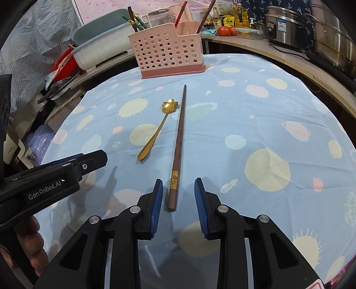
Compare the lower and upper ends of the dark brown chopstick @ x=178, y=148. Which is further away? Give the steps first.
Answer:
Ends: upper x=185, y=84; lower x=171, y=211
Axis, lower to upper (right, down, forward): (0.08, -0.74, 0.66)
Result: upper
